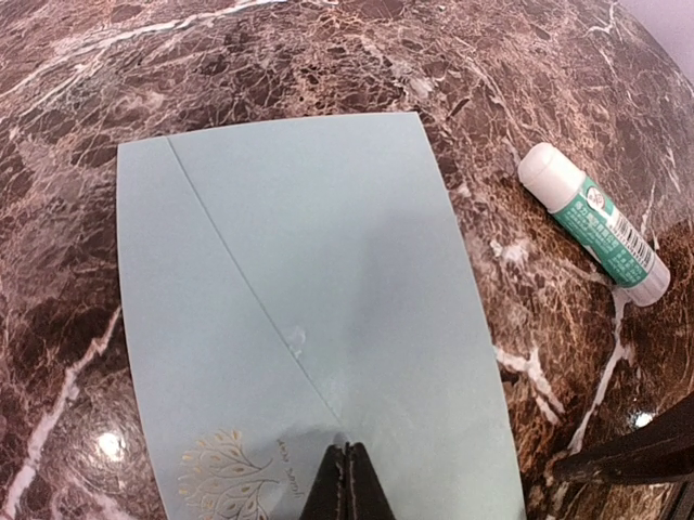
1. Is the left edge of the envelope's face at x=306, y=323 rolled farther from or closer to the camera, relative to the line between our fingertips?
closer
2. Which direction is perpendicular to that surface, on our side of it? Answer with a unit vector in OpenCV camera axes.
x=0.22, y=-0.29, z=-0.93
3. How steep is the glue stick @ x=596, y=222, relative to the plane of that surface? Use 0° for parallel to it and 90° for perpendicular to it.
1 degree
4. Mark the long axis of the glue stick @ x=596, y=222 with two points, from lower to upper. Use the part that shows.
x=658, y=298 and x=527, y=154
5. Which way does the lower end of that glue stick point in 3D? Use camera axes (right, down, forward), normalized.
x=0.77, y=0.64, z=-0.03
